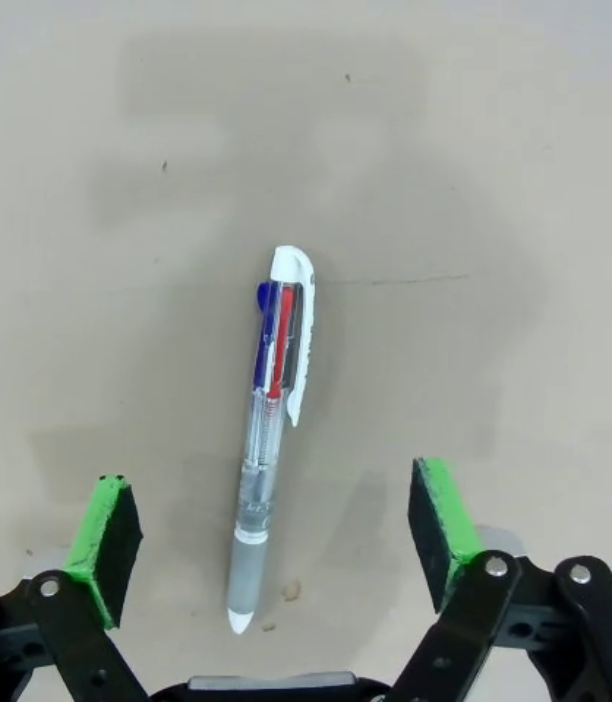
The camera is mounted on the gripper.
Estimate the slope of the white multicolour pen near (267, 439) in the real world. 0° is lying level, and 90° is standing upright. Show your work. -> Ends: lower (234, 632); upper (298, 247)
Axis, upper to lower (right, down, forward): (-0.17, 0.92, 0.36)
Up: (0.16, 0.38, -0.91)
Result: 1 deg
